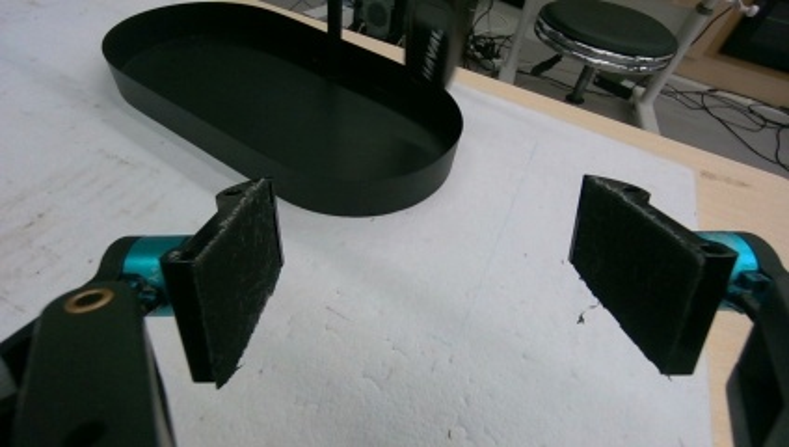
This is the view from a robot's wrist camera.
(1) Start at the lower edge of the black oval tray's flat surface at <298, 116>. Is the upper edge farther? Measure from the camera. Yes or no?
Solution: Yes.
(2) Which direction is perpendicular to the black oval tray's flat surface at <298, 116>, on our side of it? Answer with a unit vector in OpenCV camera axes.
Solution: (0.11, -0.67, -0.74)
